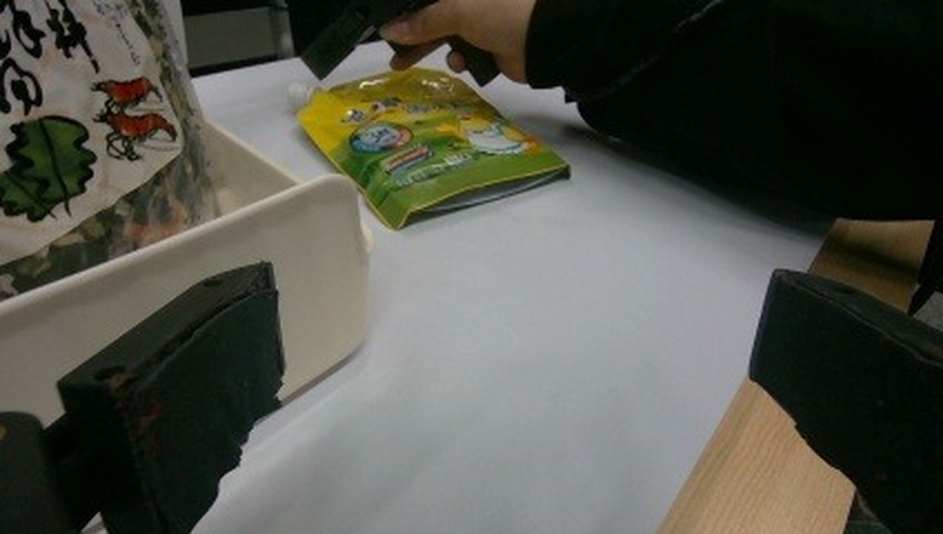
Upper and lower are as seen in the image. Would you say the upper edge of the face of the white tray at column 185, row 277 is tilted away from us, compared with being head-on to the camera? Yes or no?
No.
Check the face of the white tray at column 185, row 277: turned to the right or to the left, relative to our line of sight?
Right.
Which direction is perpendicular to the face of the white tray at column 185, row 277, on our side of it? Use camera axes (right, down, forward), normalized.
(0.73, 0.52, -0.43)
